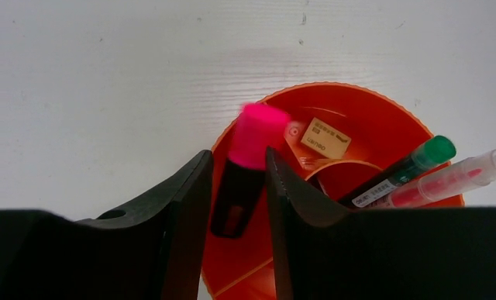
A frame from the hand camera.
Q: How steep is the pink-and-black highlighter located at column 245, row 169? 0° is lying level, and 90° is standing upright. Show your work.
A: Ends: upper column 263, row 104; lower column 225, row 238
Axis, lower to upper (right, down, forward): [0.26, -0.92, -0.30]
Up: [0.07, -0.03, -1.00]
Result: 20 degrees
